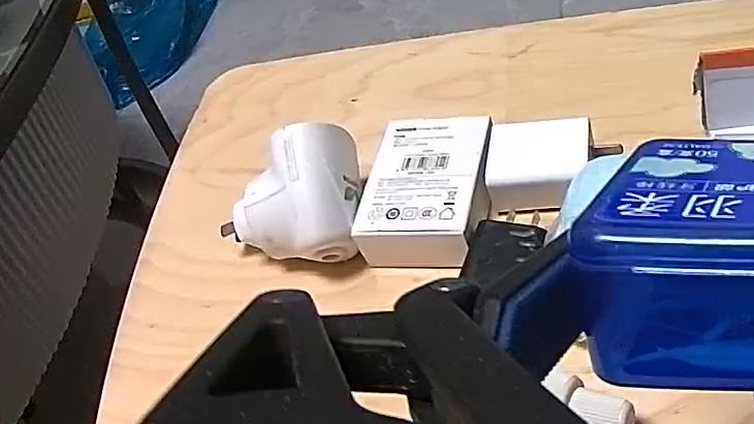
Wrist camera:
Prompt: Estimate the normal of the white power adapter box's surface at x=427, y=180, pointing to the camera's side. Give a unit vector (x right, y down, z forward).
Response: [-0.34, -0.65, -0.68]

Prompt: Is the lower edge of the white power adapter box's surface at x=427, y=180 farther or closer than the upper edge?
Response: Closer

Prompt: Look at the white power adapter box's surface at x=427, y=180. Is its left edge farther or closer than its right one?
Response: Farther

